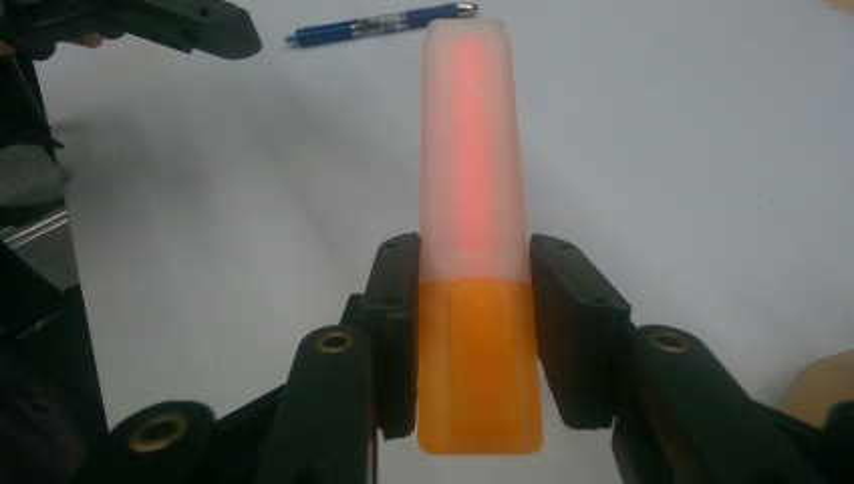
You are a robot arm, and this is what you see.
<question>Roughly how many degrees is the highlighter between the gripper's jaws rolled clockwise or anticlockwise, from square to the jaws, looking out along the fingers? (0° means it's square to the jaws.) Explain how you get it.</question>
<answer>Ends: upper 470,18; lower 473,455
Axis, lower to upper (right, down, forward): [0.03, -0.94, 0.33]
Fingers: [0.00, -0.31, 0.95]
Result: Clockwise by 2°.</answer>
